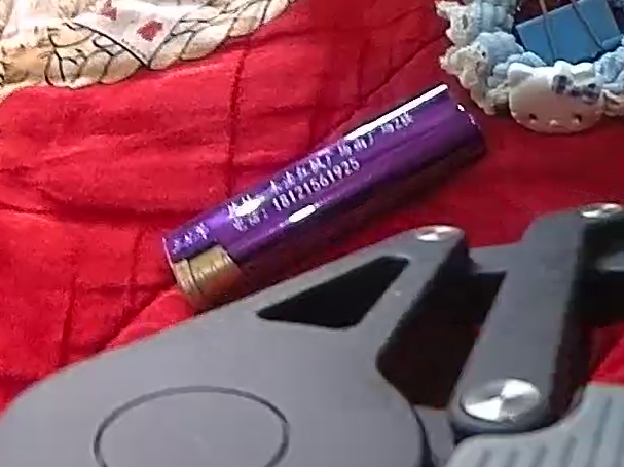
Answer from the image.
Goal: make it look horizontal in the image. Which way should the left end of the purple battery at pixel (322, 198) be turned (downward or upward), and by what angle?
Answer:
turn it up by 31°
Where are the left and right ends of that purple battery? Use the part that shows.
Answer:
(179, 287) and (469, 109)
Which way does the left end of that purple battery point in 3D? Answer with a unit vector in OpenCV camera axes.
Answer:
x=-0.85, y=0.53, z=0.01
